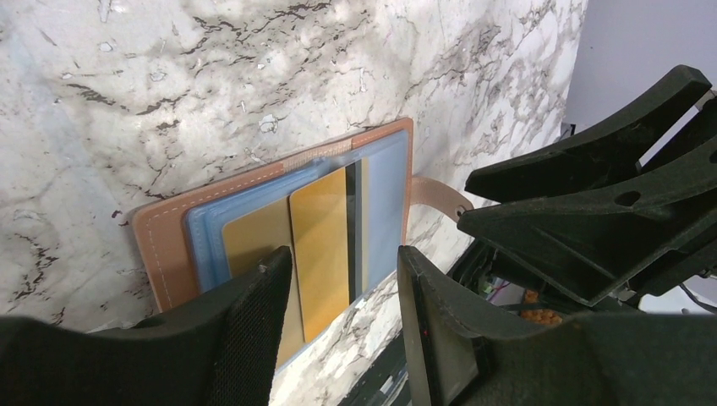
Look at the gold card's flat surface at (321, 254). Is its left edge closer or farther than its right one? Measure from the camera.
closer
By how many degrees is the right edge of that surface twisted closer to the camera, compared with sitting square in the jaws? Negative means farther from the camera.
-51
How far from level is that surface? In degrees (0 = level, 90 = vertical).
1 deg
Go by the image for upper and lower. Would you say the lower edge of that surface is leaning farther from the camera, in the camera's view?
yep
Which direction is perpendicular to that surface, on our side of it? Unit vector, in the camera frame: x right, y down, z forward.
(0.78, 0.27, -0.56)
